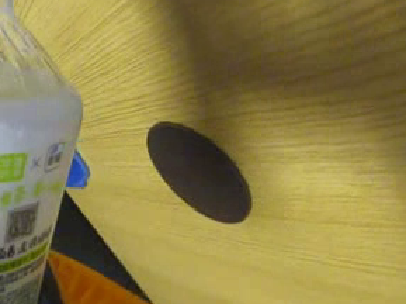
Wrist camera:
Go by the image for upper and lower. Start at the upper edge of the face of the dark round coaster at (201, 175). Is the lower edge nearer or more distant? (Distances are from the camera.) more distant
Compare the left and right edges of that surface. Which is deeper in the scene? the left edge
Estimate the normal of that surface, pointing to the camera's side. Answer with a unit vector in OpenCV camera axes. x=-0.63, y=0.60, z=-0.49
